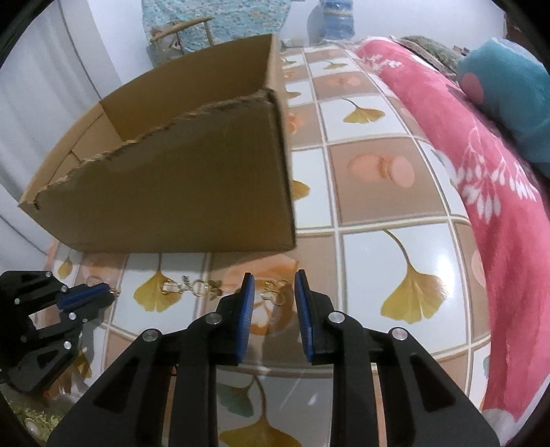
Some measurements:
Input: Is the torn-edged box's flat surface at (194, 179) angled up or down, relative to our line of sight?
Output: down
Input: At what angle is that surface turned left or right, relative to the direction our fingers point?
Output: 0°
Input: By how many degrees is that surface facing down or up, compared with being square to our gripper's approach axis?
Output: down by 46°
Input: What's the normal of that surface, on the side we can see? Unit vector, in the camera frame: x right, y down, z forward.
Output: (0.00, 0.86, -0.51)
